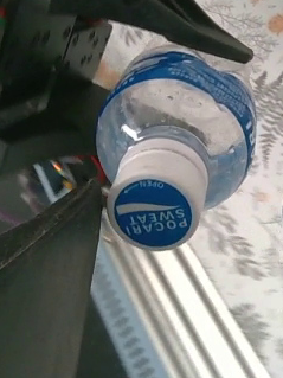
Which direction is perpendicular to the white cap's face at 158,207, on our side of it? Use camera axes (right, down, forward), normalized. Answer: x=-0.20, y=0.46, z=-0.87
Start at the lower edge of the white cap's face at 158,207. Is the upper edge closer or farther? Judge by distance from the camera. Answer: Closer.
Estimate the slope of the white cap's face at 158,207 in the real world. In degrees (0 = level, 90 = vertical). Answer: 41°.
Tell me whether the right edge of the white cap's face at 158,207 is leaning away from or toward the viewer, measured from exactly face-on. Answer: Toward.
